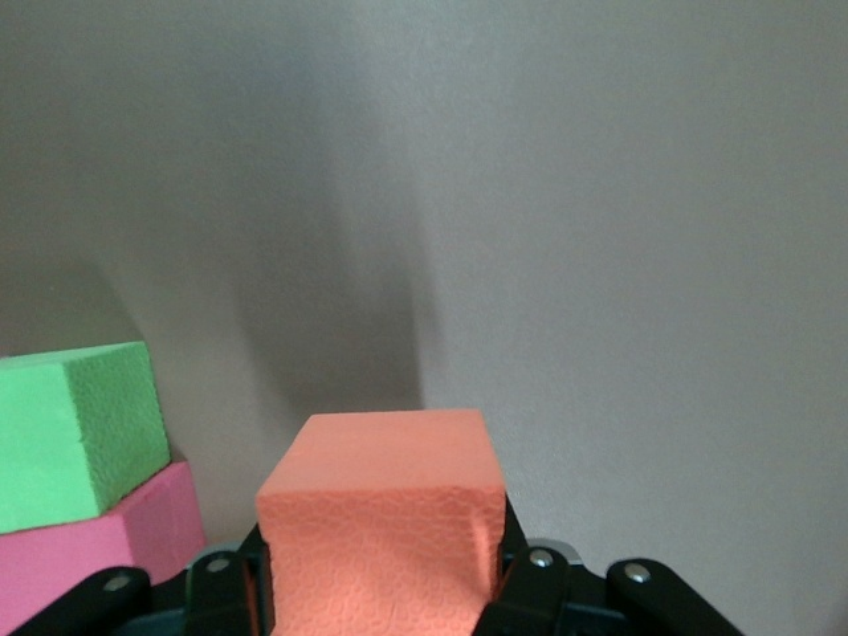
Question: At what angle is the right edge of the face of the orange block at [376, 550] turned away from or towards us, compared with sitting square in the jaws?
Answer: 0°

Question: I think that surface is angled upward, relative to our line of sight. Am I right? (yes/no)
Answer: no

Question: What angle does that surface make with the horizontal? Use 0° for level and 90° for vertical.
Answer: 3°

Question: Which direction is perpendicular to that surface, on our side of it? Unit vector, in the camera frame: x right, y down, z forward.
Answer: [0.00, 0.07, -1.00]

